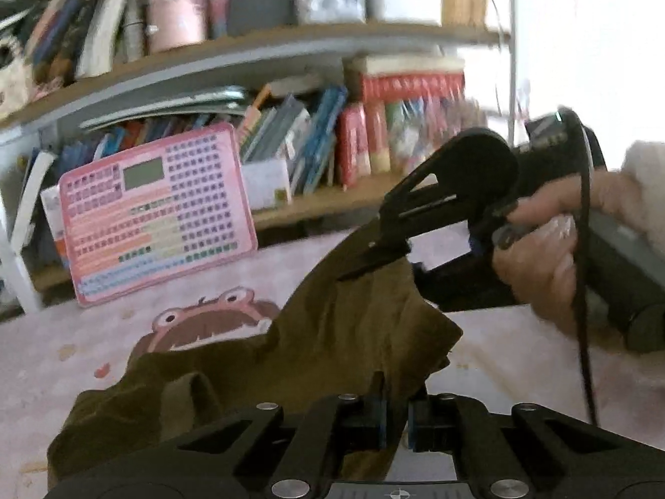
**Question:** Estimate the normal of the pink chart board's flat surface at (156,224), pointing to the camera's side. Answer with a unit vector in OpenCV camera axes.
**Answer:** x=0.25, y=-0.06, z=-0.97

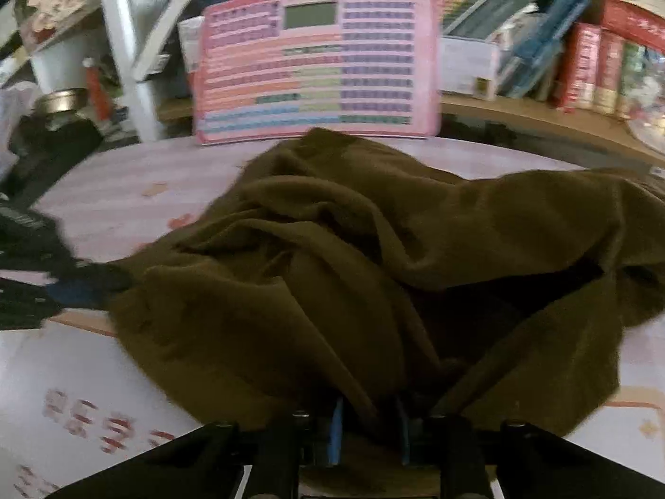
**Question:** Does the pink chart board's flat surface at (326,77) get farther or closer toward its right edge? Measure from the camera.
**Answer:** closer

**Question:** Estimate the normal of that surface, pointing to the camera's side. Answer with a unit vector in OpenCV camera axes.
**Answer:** x=-0.20, y=0.29, z=-0.94

